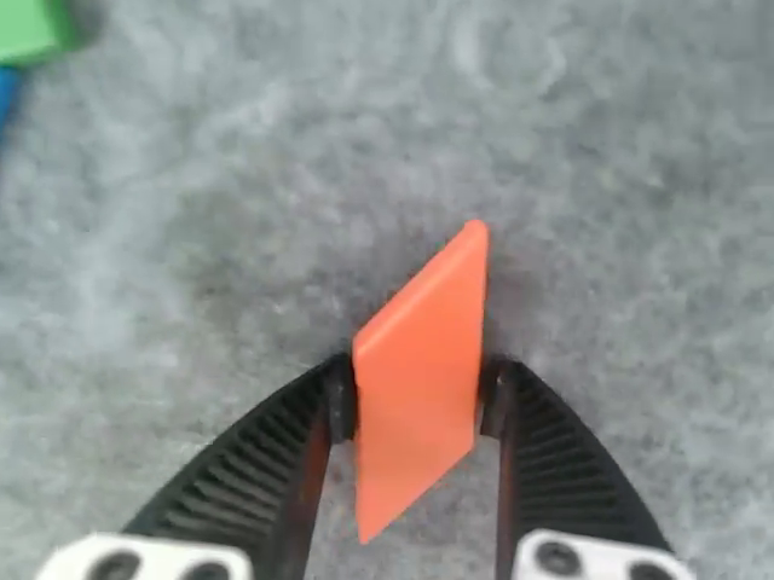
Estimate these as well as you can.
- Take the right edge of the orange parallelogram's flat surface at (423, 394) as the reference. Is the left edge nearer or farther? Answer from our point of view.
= Nearer.
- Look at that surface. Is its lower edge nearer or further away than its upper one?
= Further away.
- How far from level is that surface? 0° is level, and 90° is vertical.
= 5°.
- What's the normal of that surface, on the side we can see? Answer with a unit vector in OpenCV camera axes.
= [0.15, 0.39, -0.91]
